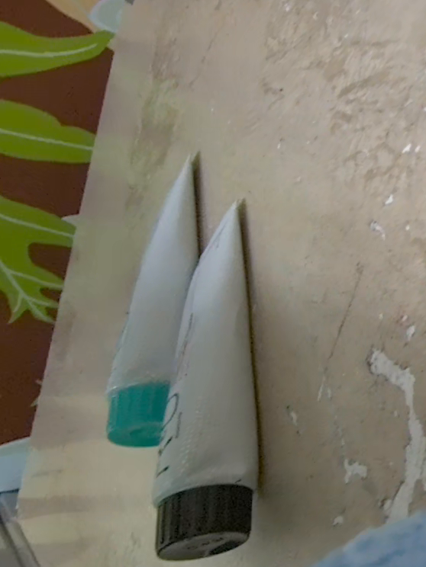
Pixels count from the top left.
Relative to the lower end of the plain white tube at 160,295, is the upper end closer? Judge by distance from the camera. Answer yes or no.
No

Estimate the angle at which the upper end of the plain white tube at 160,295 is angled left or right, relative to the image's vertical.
Right by 13°

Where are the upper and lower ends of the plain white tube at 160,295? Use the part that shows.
192,152 and 125,446

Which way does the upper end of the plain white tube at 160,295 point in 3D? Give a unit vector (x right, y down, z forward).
x=0.12, y=-0.80, z=0.59

